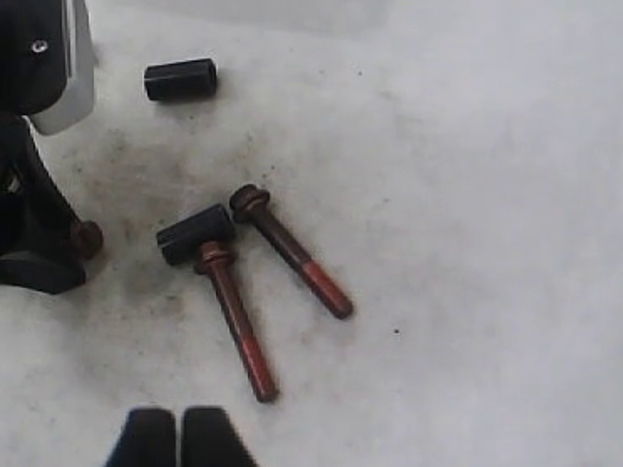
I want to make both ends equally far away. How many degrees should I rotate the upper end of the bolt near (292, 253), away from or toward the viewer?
turn it 21° toward the viewer
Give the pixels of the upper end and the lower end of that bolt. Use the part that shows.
(237, 191) and (350, 316)
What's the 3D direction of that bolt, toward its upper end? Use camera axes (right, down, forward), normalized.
x=-0.63, y=-0.69, z=0.36
